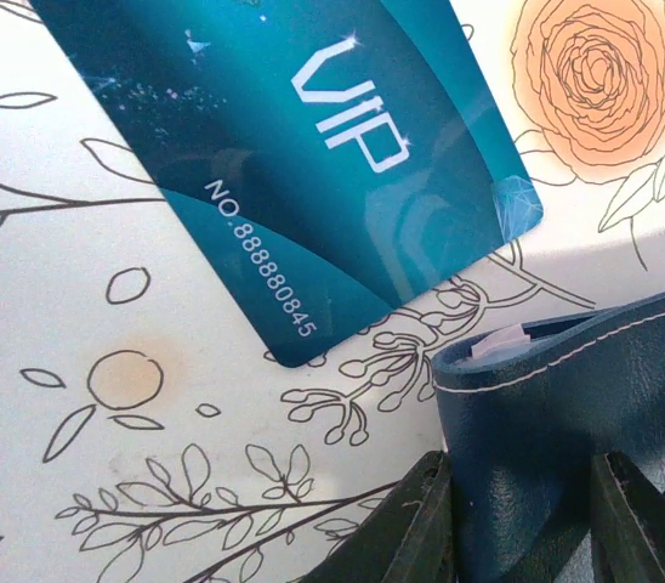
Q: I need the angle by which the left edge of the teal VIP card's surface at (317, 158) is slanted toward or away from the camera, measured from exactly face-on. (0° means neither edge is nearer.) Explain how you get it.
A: Normal (right, down, forward): [0.09, 0.11, -0.99]
Result: Toward by 4 degrees
